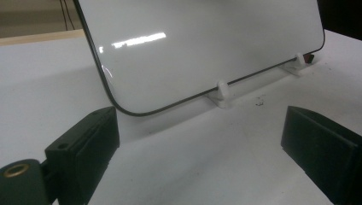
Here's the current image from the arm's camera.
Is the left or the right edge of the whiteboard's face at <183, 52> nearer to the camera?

The left edge.

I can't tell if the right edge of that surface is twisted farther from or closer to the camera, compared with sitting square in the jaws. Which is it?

Farther from the camera.

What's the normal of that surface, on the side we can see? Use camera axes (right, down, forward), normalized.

[0.45, -0.03, -0.89]

